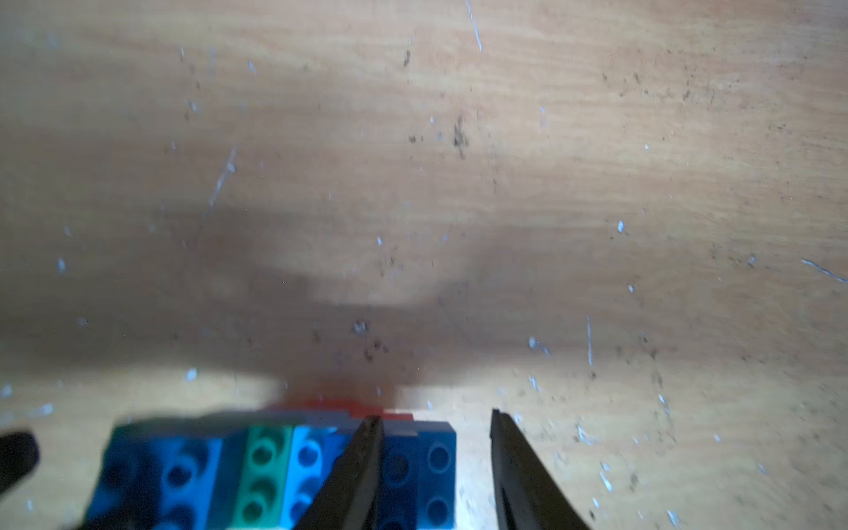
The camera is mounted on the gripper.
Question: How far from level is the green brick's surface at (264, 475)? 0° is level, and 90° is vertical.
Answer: 4°.

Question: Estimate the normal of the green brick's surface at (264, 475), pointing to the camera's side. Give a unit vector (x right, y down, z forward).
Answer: [0.16, -0.22, -0.96]

